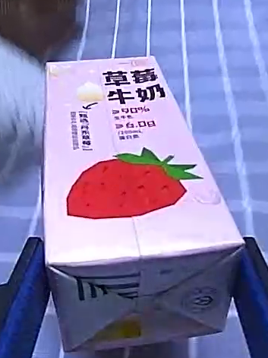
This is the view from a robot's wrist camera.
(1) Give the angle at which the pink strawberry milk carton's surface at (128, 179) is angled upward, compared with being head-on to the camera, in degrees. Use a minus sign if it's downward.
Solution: 48
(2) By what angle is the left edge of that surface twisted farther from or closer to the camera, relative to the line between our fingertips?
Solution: 0°
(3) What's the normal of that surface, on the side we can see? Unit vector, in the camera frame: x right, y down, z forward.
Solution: [-0.01, -0.75, -0.66]
